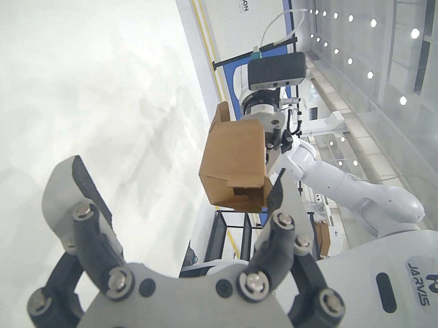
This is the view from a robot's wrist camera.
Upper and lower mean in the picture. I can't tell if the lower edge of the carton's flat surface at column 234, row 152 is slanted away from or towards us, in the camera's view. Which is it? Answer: towards
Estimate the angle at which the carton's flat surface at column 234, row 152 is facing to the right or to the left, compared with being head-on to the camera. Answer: left by 7 deg
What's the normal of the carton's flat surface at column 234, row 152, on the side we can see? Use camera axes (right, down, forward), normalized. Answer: [-0.14, -0.68, -0.72]
